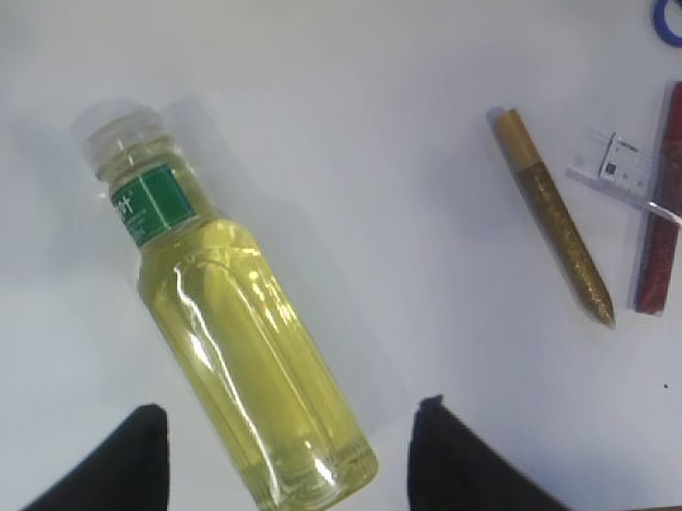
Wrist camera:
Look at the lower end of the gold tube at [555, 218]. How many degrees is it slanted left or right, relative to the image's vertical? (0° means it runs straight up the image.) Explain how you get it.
Ends: lower [610, 328]; upper [504, 113]
Result: 26° right

